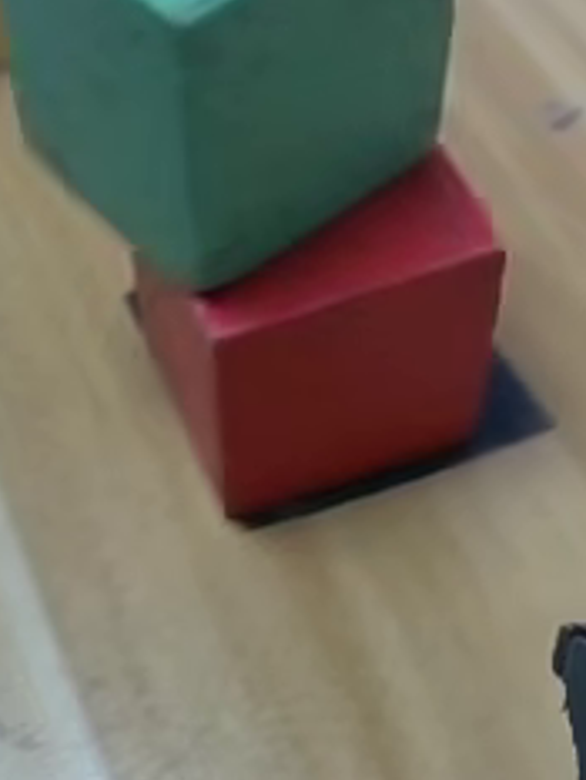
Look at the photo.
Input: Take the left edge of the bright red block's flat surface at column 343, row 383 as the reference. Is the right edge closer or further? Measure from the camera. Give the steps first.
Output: Normal (right, down, forward): (0.37, 0.67, -0.65)
Result: further
